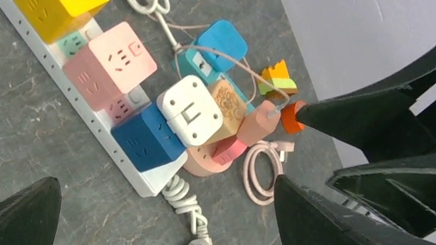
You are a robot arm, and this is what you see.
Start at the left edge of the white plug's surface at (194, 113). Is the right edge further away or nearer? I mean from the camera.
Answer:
further away
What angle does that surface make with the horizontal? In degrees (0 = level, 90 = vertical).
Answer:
12°
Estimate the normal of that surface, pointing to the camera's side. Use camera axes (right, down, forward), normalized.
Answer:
(0.62, -0.19, -0.76)
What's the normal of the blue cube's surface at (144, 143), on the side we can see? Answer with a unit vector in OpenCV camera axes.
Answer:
(-0.45, 0.48, -0.75)
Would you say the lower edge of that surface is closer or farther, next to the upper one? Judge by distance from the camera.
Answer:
farther
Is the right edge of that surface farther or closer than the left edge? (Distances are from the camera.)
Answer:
closer
